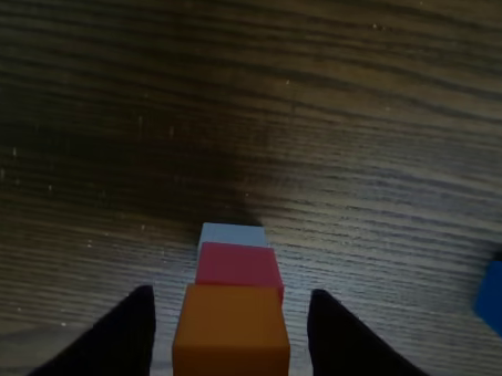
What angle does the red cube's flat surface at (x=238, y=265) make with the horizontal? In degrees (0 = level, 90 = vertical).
89 degrees
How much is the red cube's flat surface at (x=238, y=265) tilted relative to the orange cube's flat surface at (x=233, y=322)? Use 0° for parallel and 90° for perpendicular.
5 degrees
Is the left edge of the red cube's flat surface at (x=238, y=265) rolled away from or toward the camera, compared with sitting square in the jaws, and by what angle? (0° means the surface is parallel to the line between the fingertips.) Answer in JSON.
{"direction": "toward", "degrees": 3}
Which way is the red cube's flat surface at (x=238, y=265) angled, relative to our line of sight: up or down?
up
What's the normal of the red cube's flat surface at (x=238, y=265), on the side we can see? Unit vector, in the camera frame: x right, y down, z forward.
x=0.07, y=-0.97, z=-0.25
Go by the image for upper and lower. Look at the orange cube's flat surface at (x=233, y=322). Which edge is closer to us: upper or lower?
lower
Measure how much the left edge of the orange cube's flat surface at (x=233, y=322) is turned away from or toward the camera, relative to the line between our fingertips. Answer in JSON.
{"direction": "toward", "degrees": 3}
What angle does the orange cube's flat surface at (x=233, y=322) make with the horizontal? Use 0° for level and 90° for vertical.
84 degrees
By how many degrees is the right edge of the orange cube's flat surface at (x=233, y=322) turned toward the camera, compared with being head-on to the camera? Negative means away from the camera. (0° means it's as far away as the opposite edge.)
-5
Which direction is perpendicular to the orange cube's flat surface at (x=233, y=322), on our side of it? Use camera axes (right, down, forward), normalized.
x=0.07, y=-0.94, z=-0.34
